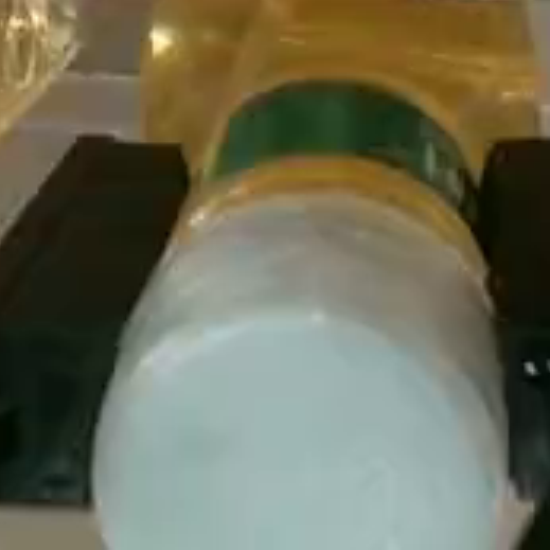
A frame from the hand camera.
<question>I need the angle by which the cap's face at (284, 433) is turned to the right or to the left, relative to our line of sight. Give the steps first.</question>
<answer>Normal (right, down, forward): x=-0.10, y=0.41, z=-0.91
Result: 6° left</answer>
